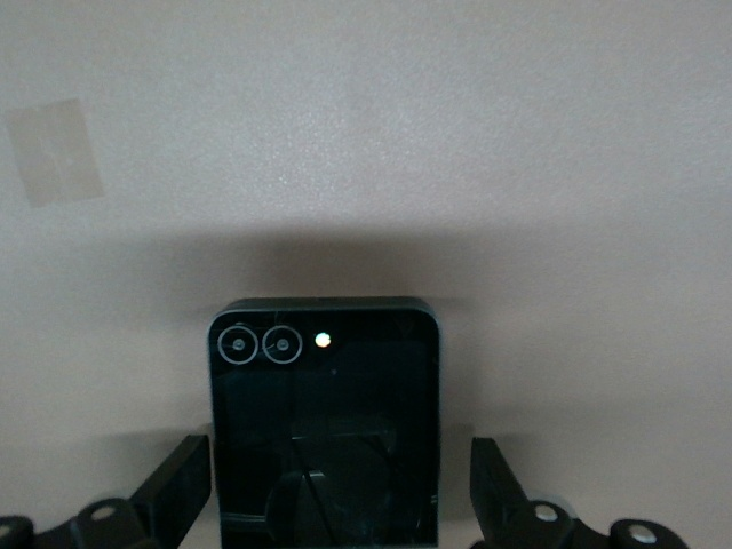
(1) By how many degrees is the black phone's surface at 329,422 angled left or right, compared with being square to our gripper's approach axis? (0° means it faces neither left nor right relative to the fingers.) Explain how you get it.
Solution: Normal (right, down, forward): (0.00, 0.11, -0.99)
Fingers: (0.01, -0.08, 1.00)
Result: Right by 1°.
